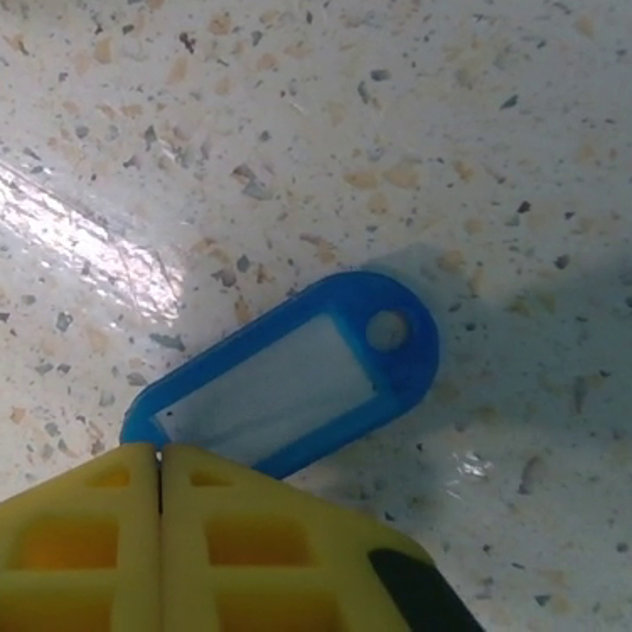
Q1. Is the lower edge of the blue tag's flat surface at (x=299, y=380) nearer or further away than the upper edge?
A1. further away

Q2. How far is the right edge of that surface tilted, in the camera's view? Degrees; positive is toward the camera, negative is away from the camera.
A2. -3

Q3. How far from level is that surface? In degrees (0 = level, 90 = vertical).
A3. 12°

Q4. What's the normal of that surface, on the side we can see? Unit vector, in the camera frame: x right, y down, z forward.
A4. x=0.07, y=0.23, z=-0.97

